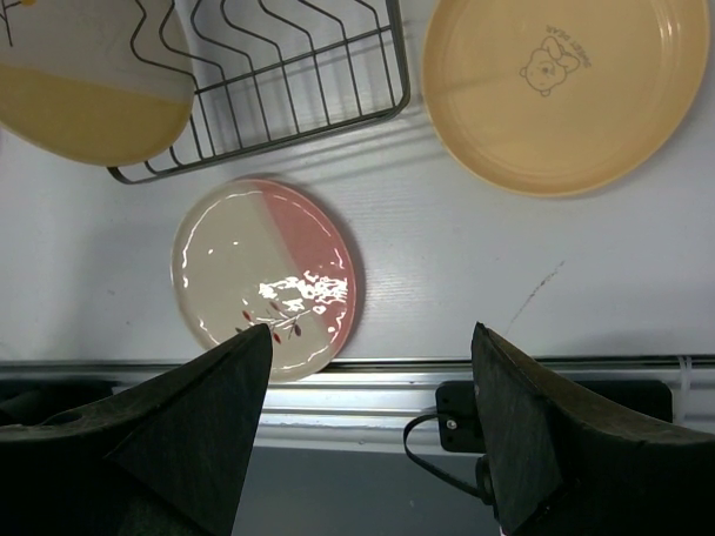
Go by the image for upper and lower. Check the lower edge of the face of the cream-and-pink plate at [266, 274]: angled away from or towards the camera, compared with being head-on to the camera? away from the camera
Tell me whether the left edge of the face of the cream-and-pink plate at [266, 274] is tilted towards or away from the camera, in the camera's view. away from the camera
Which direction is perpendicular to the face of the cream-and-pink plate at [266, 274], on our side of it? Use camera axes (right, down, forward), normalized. x=-0.34, y=0.19, z=-0.92
